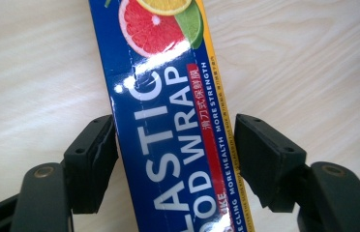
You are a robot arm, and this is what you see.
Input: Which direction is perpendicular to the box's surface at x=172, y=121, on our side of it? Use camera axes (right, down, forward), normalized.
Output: (0.23, -0.08, -0.97)
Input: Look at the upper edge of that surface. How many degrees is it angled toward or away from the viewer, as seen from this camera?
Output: 3° away
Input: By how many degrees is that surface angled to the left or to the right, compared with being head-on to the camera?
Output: 11° right
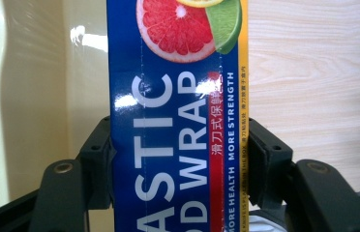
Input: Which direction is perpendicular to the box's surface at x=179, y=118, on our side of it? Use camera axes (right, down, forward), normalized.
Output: (0.14, 0.03, -0.99)
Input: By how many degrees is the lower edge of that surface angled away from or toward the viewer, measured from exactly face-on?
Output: 2° away
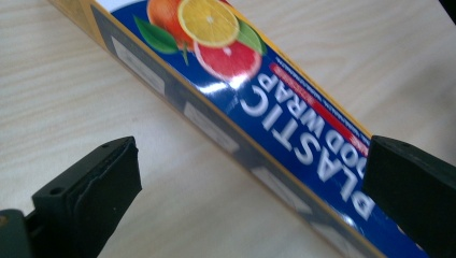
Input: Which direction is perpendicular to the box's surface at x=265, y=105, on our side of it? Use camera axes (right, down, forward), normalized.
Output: (0.24, -0.23, -0.94)
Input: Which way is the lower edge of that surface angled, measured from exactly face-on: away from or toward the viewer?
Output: Toward
